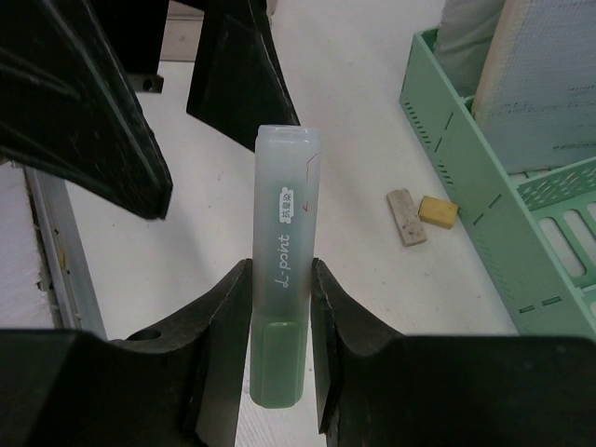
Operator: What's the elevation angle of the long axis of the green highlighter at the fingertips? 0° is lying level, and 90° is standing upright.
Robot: 33 deg
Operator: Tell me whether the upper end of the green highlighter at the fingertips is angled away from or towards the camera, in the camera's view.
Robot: towards the camera
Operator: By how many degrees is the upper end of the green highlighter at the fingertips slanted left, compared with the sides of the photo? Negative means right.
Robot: -3
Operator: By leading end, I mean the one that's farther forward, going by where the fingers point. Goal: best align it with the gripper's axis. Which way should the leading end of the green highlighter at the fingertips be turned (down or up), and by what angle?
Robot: turn it 51 deg down
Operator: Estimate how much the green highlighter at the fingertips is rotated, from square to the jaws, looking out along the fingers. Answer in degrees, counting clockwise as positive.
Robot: 4
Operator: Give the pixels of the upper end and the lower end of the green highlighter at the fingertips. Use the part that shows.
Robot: <290, 126> and <275, 407>
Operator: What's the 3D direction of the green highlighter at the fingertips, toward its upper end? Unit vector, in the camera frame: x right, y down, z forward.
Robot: [0.06, -0.98, -0.20]
